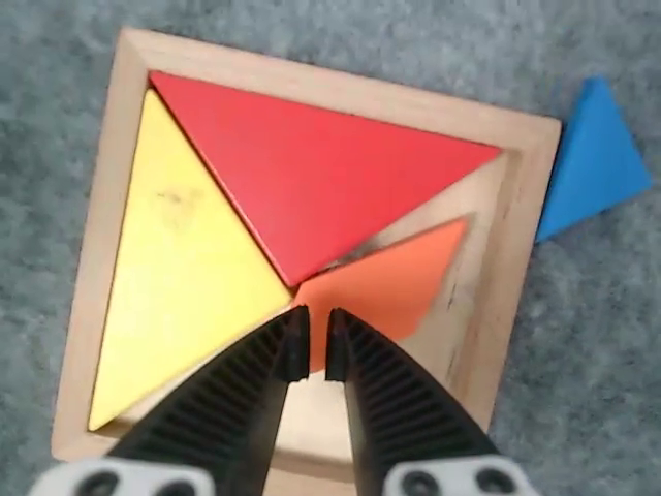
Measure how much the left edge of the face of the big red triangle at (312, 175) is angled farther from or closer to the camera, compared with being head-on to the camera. 3° farther from the camera
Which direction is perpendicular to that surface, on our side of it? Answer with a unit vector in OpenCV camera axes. x=-0.01, y=0.06, z=-1.00
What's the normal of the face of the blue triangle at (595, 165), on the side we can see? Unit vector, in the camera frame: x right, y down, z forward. x=-0.03, y=0.09, z=-1.00
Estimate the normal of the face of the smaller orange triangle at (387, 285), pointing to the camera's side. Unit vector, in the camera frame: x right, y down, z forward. x=0.02, y=0.13, z=-0.99
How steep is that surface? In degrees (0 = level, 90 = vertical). 3°
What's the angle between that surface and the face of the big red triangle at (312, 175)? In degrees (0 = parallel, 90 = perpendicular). 4°
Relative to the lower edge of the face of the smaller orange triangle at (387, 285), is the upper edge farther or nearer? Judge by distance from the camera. Nearer
